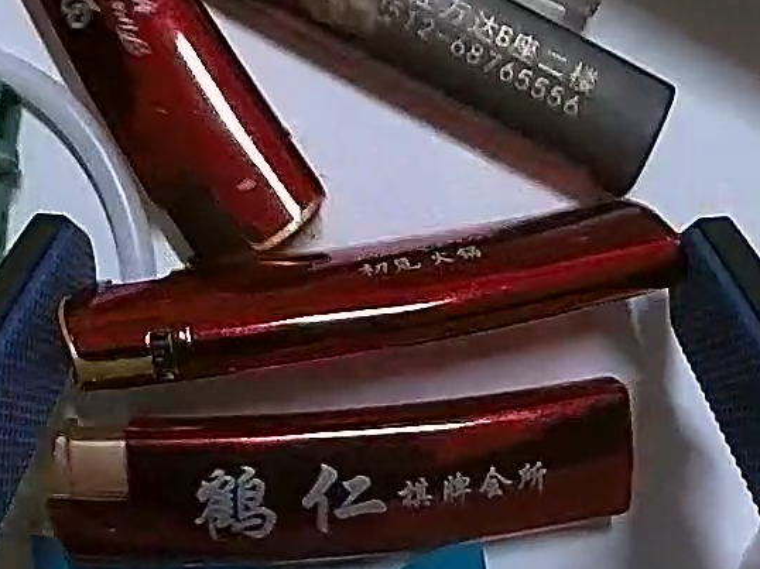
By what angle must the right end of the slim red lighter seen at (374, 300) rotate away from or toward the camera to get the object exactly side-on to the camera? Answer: turn it 7° toward the camera
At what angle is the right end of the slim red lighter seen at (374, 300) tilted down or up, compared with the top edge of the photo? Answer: 10° up
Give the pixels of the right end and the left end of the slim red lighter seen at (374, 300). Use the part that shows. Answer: (678, 234) and (66, 340)
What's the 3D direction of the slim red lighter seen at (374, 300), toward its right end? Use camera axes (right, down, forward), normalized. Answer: (0.98, -0.17, 0.11)
